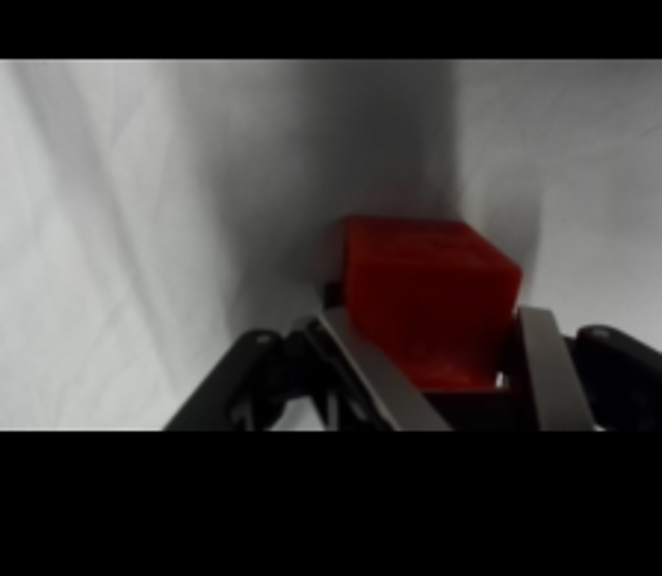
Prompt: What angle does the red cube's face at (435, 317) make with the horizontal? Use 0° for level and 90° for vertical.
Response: 6 degrees.

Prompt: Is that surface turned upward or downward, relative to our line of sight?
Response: Down.

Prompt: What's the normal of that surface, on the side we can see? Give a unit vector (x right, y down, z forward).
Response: (-0.03, 0.32, -0.95)

